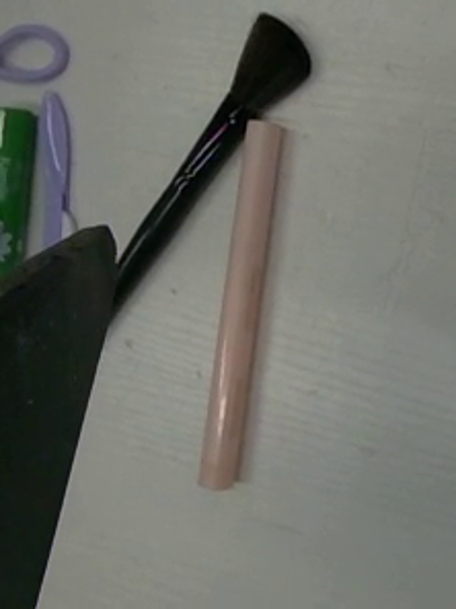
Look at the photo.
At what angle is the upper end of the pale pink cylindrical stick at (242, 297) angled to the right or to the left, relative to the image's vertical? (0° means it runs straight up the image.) 8 deg right
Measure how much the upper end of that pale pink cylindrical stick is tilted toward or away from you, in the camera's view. 7 deg toward
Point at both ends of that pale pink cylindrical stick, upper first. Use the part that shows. (265, 121) and (217, 489)
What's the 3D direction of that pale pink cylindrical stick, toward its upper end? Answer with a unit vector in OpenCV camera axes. [0.12, -0.98, -0.13]
